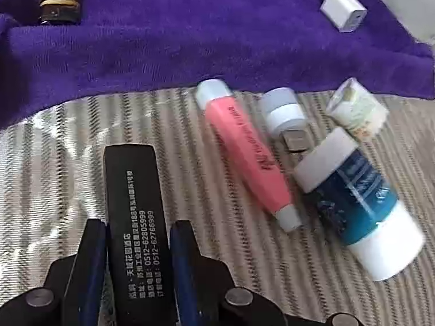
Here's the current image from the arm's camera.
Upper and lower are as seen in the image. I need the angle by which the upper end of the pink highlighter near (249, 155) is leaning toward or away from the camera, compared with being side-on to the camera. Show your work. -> Ends: upper (201, 82); lower (295, 230)
Axis, lower to upper (right, down, forward): [-0.51, -0.82, 0.26]
Result: 14 deg away from the camera
